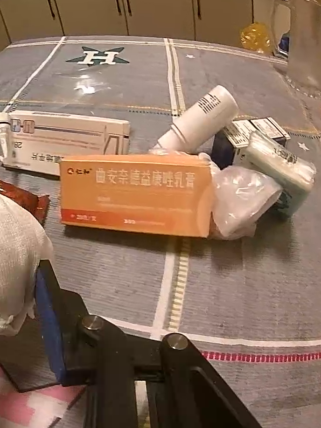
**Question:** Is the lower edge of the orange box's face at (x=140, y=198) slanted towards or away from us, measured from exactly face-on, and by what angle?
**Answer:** away by 7°

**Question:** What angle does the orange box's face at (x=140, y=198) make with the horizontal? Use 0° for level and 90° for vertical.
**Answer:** 49°

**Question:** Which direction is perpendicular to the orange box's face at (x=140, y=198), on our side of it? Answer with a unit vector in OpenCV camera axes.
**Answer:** [0.05, 0.17, -0.98]

